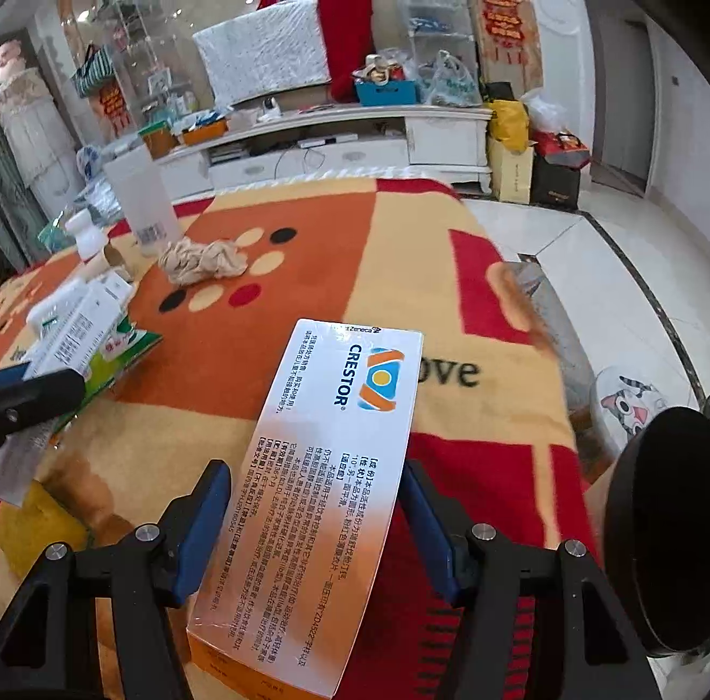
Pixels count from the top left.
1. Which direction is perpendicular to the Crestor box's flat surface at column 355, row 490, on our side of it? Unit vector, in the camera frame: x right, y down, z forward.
x=-0.13, y=-0.59, z=-0.80
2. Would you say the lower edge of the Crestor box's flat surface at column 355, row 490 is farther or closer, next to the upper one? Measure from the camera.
closer
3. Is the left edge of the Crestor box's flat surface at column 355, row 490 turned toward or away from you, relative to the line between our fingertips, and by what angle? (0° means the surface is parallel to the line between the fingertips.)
15 degrees away
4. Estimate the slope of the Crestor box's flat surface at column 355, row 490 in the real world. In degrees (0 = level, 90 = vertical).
6 degrees
